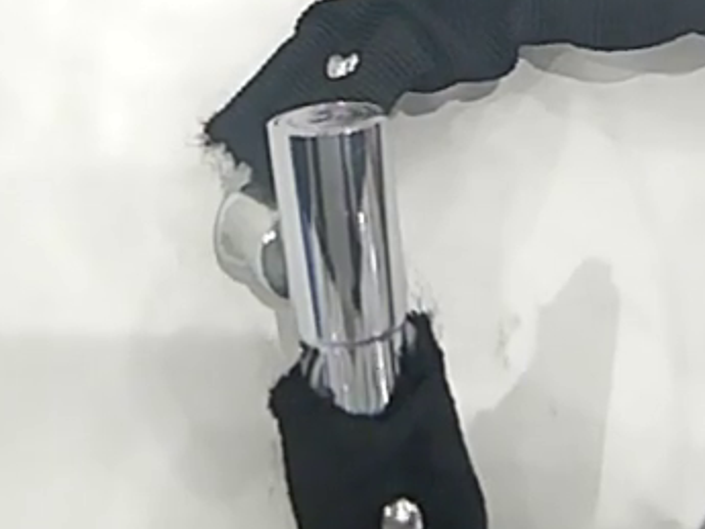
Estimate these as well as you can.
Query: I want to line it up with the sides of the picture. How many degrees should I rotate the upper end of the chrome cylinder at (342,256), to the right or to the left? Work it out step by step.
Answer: Ends: upper (316,105); lower (369,414)
Result: Turn it right by 10°.
